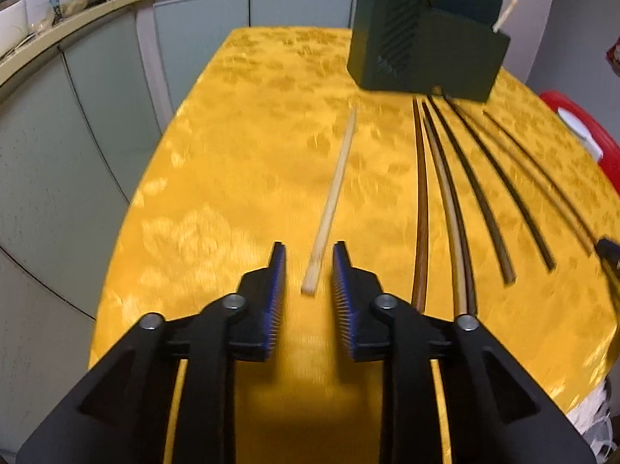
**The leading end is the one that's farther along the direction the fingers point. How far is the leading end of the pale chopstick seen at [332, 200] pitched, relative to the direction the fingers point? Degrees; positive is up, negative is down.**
31

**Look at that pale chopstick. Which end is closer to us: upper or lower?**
the lower end

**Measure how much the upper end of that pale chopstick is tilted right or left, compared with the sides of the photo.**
right by 15°

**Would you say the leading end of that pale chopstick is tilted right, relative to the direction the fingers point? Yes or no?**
yes

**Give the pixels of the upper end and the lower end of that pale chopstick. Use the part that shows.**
[355, 107] and [306, 294]

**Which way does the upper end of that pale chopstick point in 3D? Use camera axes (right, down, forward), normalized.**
(0.25, -0.80, 0.55)

